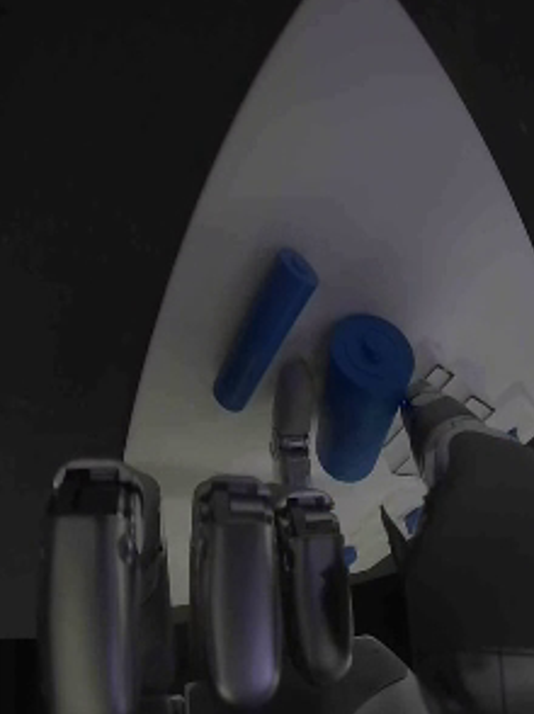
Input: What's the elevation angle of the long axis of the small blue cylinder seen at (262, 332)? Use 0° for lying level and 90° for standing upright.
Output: 2 deg
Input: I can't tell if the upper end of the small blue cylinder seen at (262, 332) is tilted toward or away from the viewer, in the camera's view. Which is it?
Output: toward
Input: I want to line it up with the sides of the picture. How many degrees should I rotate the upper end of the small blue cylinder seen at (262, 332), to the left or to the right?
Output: turn it left by 29 deg
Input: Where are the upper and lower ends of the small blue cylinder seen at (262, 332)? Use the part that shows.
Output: (304, 260) and (223, 406)
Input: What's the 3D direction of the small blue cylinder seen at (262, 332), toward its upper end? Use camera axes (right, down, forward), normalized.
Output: [0.50, -0.68, -0.54]
